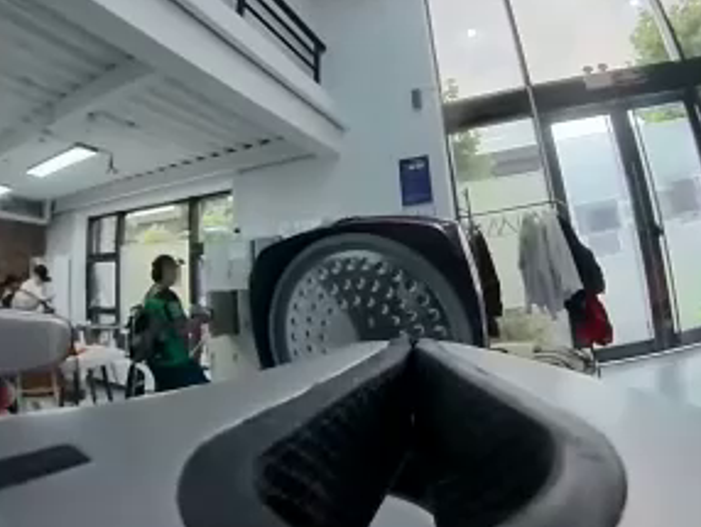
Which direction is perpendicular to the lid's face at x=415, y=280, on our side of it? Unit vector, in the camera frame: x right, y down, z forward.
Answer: [-0.51, 0.24, -0.83]
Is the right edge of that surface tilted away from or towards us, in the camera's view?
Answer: Towards
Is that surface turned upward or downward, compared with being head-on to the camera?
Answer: Down
